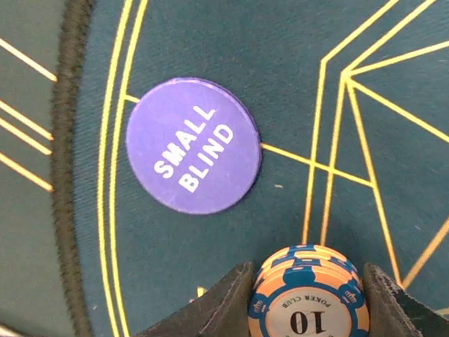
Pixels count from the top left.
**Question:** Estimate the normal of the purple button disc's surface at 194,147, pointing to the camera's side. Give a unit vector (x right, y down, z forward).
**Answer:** x=-0.24, y=0.22, z=-0.94

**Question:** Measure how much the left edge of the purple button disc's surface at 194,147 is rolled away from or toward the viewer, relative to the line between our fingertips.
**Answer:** 2° away

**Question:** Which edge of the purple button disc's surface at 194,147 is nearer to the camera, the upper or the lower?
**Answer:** Upper

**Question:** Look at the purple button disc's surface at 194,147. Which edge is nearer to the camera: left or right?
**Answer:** Right

